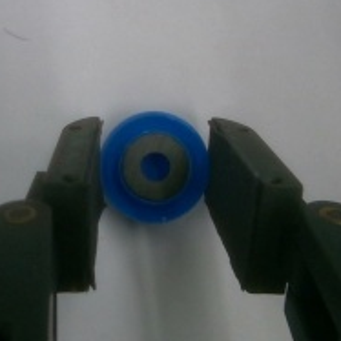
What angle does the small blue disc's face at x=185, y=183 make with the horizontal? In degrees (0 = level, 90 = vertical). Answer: 13 degrees.
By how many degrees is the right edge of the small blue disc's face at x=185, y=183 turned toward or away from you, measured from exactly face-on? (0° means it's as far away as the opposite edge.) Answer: 3 degrees away.
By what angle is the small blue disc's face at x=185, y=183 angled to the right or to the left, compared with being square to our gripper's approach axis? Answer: 7 degrees left.
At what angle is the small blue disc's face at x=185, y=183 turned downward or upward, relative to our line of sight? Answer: 13 degrees down.
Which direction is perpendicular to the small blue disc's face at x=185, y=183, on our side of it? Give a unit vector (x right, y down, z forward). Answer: (0.01, 0.20, -0.98)
